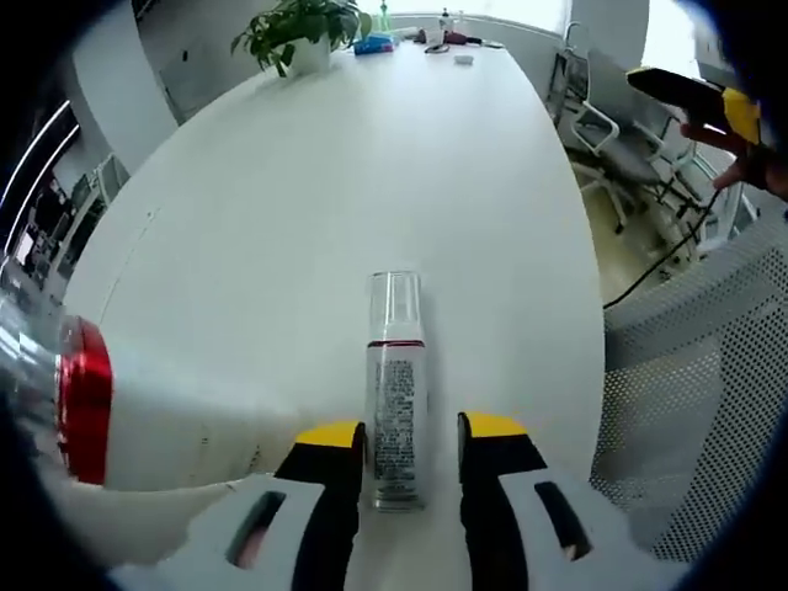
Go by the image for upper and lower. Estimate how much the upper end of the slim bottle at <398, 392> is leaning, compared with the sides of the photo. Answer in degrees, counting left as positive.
2
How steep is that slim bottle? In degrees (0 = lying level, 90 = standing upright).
0°.
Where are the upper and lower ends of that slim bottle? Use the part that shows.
<395, 271> and <401, 510>
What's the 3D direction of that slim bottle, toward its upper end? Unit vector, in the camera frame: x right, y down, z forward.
[-0.02, -0.89, 0.45]
